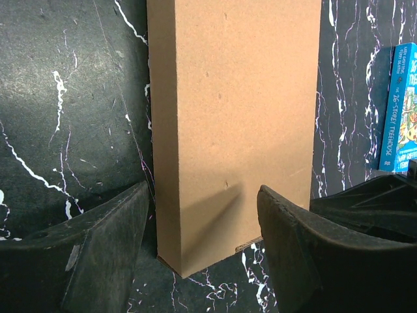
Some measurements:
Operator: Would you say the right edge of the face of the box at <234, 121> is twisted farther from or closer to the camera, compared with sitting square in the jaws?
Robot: farther
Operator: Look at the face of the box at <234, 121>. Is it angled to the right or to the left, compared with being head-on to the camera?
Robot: right
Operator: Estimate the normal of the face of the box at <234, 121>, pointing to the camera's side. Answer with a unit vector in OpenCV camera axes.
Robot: [0.61, 0.14, -0.78]
